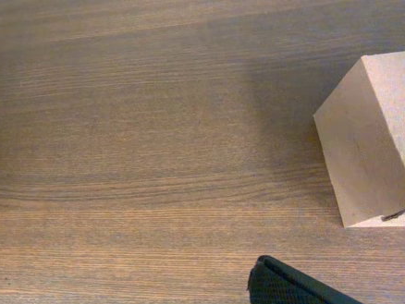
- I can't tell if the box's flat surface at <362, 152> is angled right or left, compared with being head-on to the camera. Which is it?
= left
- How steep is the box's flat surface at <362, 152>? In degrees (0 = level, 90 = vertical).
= 89°
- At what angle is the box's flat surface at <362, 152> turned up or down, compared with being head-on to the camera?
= 6° down
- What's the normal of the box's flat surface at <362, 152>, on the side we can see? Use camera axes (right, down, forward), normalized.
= [-0.99, 0.06, -0.10]
